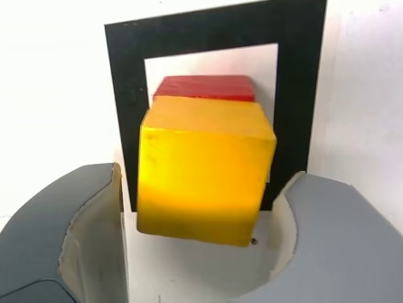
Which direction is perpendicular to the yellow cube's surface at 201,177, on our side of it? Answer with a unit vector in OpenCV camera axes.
(-0.04, 0.23, -0.97)

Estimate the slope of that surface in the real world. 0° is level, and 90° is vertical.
9 deg

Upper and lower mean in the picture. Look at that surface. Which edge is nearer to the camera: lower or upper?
upper

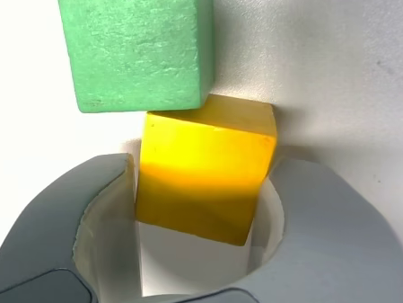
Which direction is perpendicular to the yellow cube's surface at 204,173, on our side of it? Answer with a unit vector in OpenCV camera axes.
(-0.17, 0.29, -0.94)

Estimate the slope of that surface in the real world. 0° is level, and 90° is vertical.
4 deg

